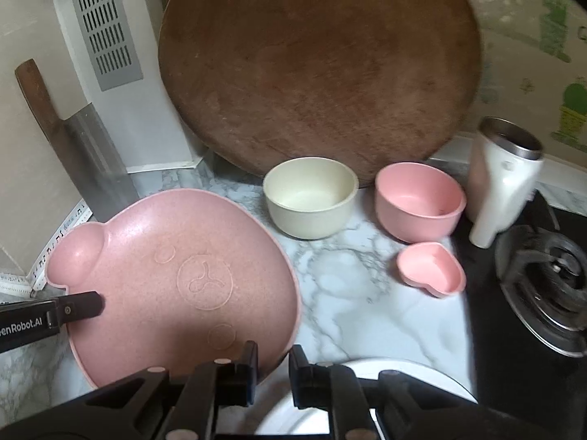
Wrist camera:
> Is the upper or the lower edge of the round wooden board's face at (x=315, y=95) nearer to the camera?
upper
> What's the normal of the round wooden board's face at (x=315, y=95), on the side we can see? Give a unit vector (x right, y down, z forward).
(-0.04, 0.70, -0.71)
